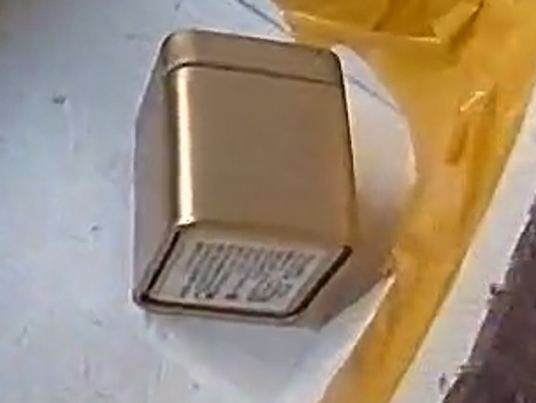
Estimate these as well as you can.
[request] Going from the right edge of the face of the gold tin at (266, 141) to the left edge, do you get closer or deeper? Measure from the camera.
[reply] closer
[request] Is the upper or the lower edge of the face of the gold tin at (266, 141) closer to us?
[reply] the lower edge
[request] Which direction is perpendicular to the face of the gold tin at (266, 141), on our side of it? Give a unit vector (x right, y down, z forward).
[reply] (0.32, -0.41, -0.85)
